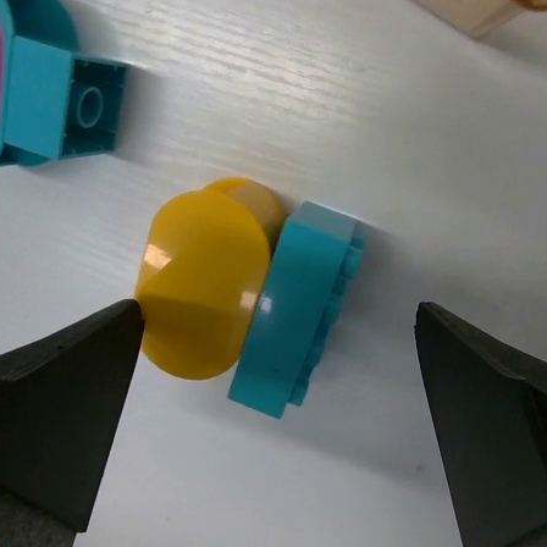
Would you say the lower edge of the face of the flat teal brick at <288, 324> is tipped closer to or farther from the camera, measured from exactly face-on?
farther from the camera

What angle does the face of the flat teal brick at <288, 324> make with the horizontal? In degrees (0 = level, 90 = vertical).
3 deg

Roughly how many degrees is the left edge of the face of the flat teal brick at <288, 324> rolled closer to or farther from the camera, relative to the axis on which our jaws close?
farther from the camera by 8 deg

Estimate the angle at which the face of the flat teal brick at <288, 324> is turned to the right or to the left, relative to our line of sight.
to the left by 9 deg

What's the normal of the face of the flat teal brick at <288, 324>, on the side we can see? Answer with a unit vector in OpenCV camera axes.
[-0.18, 0.29, -0.94]

